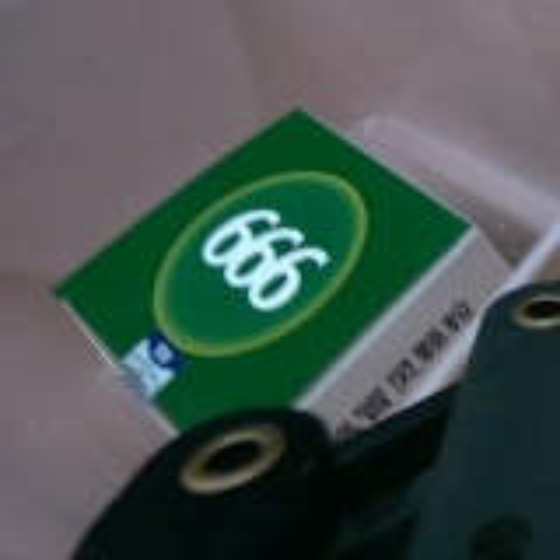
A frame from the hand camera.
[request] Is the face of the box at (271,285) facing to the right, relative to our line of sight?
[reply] no
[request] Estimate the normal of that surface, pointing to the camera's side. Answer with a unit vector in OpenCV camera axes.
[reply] [-0.52, -0.51, -0.69]
